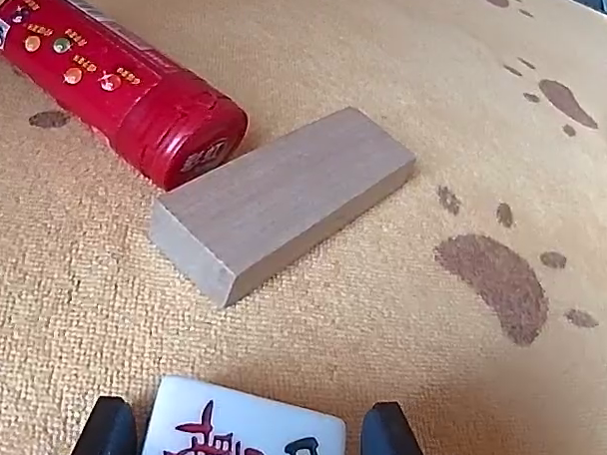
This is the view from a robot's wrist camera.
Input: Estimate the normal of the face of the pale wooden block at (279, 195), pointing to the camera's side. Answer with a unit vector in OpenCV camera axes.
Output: [0.36, -0.64, -0.68]
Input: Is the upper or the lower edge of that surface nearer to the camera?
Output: the lower edge
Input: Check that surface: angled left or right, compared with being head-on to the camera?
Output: right
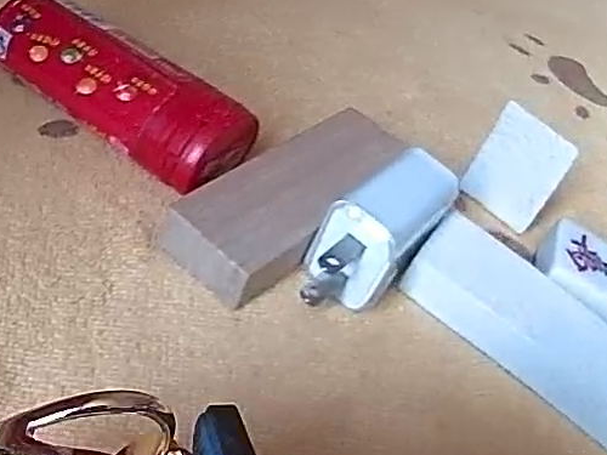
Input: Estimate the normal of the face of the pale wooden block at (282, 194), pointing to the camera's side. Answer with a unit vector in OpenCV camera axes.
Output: [0.33, -0.67, -0.66]
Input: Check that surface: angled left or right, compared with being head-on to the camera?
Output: right
